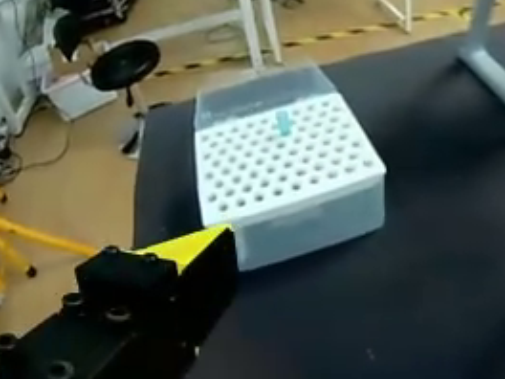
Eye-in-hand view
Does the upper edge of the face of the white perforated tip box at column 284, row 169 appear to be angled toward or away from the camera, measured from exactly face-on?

away

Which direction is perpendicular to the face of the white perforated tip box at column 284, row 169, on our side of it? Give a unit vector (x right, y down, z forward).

(-0.22, -0.64, -0.73)

